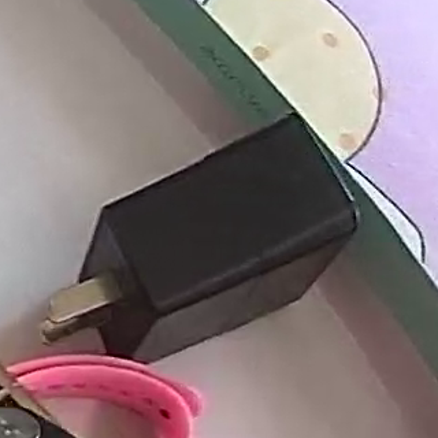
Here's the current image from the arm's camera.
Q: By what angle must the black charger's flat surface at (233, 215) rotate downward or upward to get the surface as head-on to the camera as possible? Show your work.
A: Normal (right, down, forward): (0.26, -0.47, -0.84)
Result: turn it down by 29 degrees
